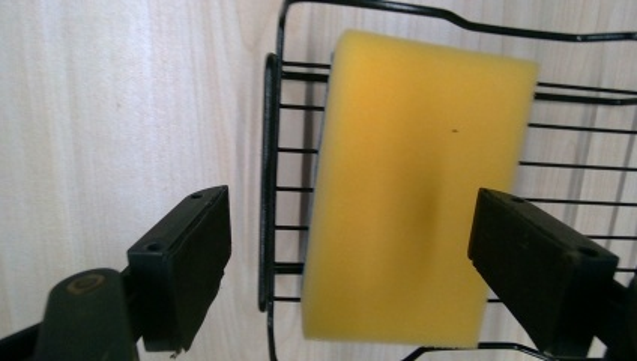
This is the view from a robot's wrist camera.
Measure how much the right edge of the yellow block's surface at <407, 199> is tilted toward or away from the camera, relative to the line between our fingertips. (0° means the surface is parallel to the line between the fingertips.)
Away from the camera by 4°.
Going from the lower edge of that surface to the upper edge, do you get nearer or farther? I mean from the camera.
Nearer.
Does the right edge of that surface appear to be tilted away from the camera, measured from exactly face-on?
Yes.
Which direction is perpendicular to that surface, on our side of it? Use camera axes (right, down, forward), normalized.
[0.08, 0.20, -0.98]
